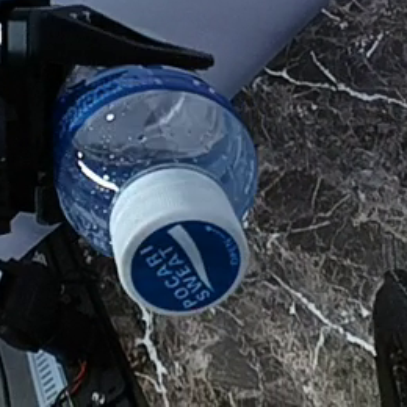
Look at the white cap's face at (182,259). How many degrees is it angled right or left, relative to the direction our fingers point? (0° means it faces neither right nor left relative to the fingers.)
9° right

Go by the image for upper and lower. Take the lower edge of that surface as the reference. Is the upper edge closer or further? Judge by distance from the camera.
Closer

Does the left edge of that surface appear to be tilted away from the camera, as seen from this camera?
No

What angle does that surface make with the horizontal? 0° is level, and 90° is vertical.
72°

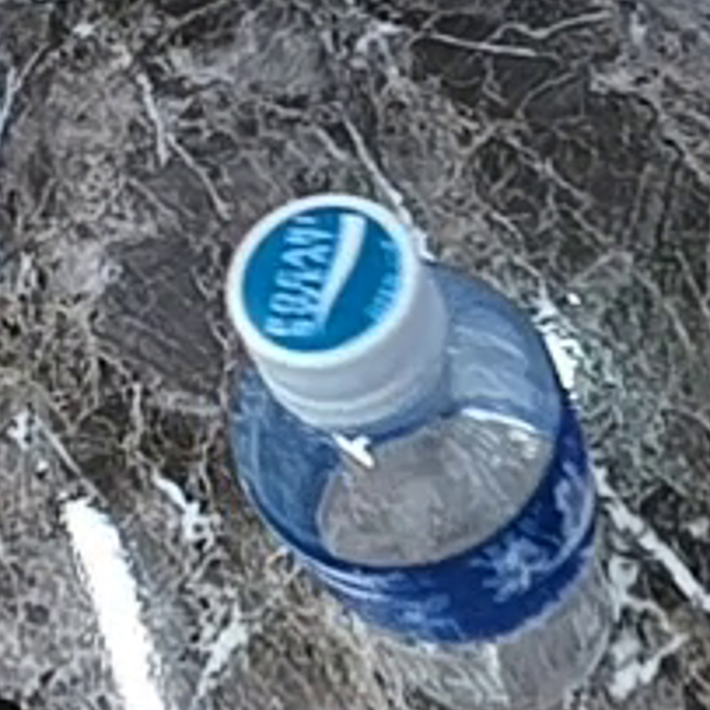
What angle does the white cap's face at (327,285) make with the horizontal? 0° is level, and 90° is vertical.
1°

